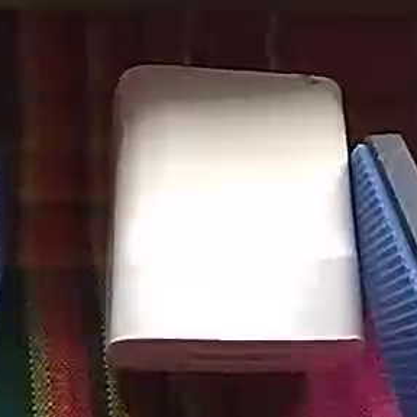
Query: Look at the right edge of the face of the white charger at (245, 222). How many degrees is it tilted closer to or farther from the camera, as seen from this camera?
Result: Farther by 12°.
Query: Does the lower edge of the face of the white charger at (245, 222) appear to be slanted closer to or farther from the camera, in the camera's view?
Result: Closer.
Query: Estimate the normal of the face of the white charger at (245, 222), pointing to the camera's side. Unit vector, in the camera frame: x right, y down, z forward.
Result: x=0.15, y=-0.35, z=-0.92
